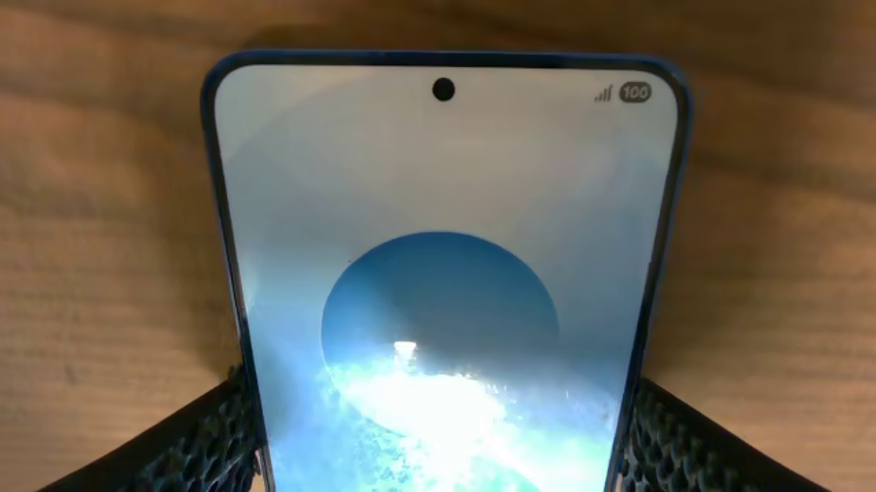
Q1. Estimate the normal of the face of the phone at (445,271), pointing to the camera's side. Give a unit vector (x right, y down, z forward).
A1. x=-0.03, y=0.36, z=-0.93

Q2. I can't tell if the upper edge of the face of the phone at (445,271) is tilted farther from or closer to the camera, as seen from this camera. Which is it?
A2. Closer.

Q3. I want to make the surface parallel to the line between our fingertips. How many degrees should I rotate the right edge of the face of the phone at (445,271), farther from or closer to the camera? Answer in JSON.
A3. {"turn": "farther", "degrees": 1}

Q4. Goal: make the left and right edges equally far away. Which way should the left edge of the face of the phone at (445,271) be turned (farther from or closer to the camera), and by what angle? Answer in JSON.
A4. {"turn": "closer", "degrees": 1}

